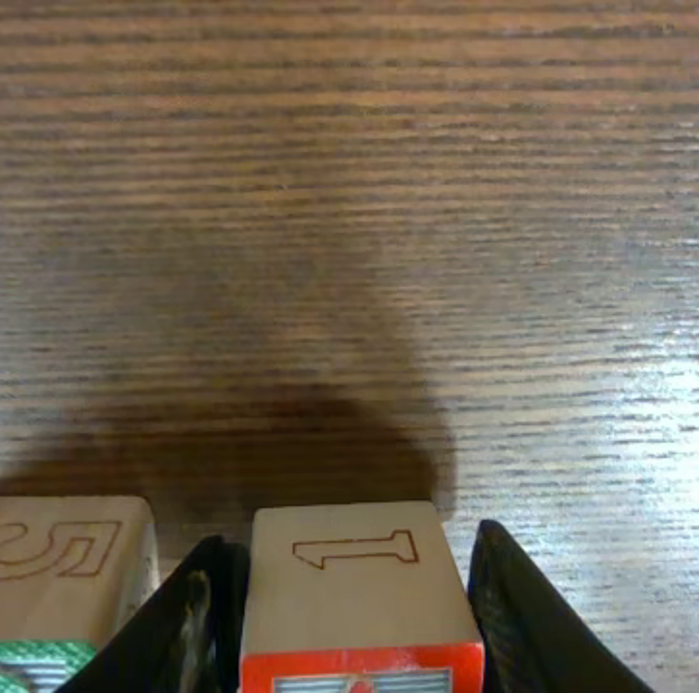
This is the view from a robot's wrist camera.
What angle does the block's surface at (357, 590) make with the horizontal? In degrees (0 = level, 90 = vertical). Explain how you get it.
Normal (right, down, forward): (0.01, -0.95, -0.31)
Up: (0.07, 0.32, -0.94)
Result: 89 degrees
